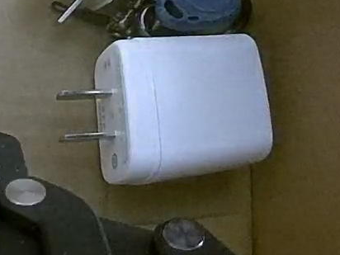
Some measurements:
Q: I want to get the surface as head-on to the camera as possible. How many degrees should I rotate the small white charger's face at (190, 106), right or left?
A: Turn it 29 deg left.
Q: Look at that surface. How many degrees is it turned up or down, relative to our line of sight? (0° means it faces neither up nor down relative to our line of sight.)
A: 12 deg up.
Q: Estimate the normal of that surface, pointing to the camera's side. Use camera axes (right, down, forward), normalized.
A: (0.44, -0.14, -0.89)
